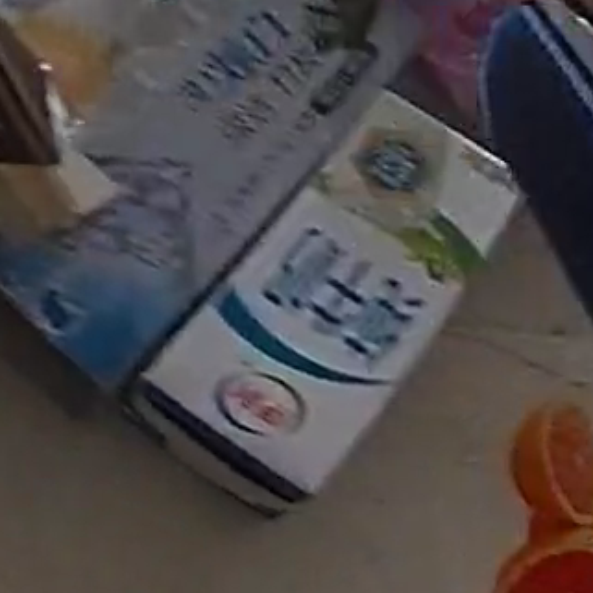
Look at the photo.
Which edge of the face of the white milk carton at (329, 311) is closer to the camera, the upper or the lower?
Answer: Lower
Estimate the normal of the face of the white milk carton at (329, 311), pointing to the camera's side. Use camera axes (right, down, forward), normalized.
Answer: x=0.25, y=-0.34, z=-0.91
